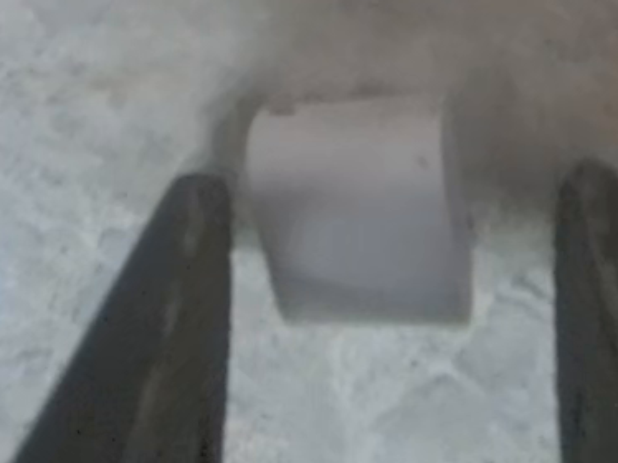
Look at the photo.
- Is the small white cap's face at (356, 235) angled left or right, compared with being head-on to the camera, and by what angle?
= left by 12 deg
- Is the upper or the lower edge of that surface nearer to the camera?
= upper
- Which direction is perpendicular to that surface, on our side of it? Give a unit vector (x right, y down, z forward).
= (-0.18, 0.70, -0.69)
